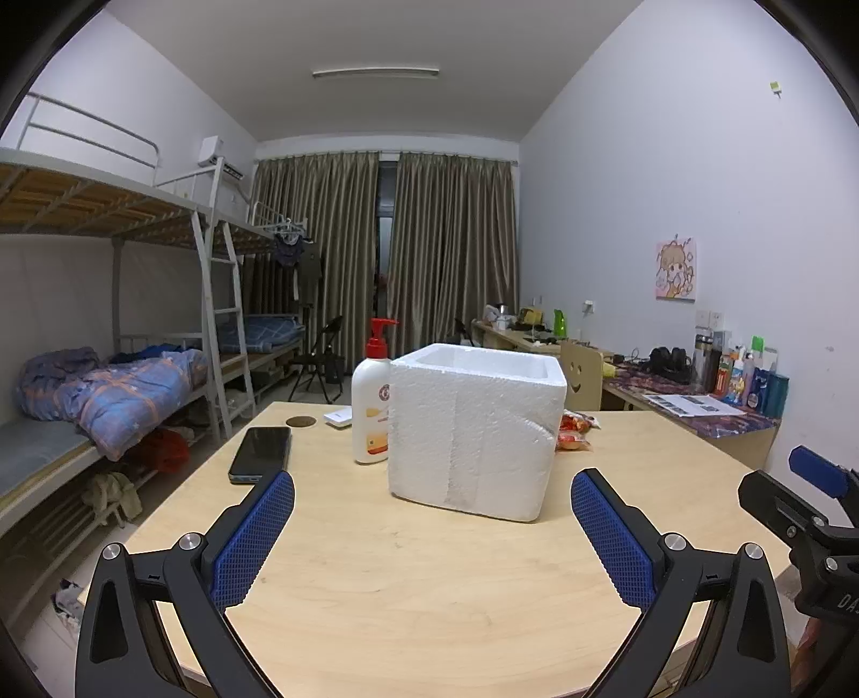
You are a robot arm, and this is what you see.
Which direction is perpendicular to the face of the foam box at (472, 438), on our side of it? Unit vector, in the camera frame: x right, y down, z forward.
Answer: x=-0.30, y=0.14, z=-0.94
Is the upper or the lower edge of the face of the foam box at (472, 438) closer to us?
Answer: the upper edge
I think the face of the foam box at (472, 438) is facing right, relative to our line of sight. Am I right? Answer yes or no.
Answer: no
